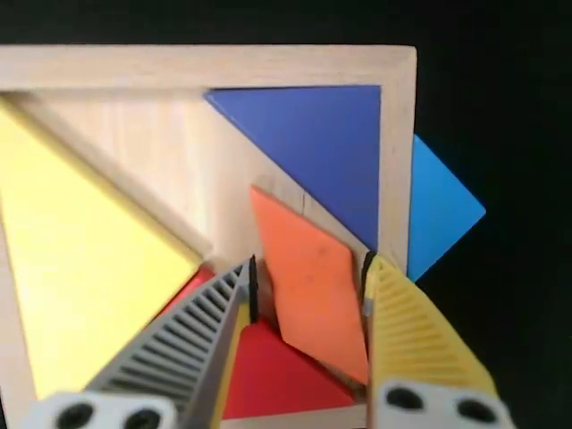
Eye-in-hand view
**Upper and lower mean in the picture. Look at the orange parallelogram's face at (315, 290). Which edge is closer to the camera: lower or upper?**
Upper

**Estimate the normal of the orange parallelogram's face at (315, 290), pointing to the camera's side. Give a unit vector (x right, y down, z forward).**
x=0.05, y=0.28, z=-0.96

